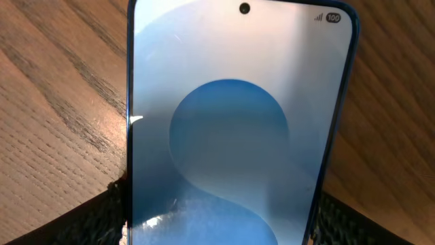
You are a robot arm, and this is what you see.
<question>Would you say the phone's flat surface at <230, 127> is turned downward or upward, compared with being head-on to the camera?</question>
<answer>down</answer>
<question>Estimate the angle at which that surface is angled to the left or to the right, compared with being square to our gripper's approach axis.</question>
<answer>right by 2°</answer>
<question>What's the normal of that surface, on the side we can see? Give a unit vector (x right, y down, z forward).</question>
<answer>[0.02, 0.21, -0.98]</answer>
